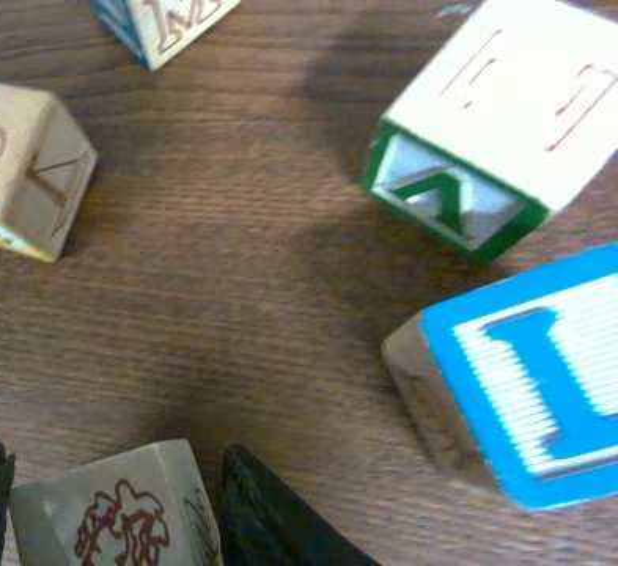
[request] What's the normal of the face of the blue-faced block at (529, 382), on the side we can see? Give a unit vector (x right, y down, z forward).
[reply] x=0.06, y=-0.28, z=-0.96
